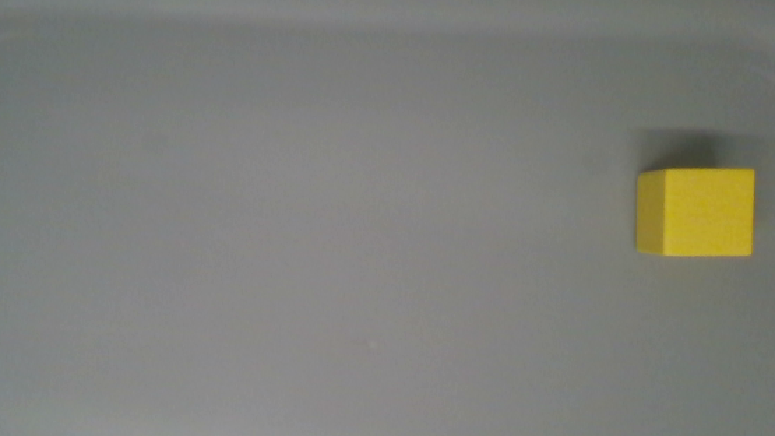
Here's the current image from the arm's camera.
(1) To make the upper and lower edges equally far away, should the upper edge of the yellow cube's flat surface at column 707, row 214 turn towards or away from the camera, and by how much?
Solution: 0°
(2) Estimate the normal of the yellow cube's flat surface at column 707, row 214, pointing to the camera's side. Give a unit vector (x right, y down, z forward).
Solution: x=0.03, y=0.00, z=-1.00
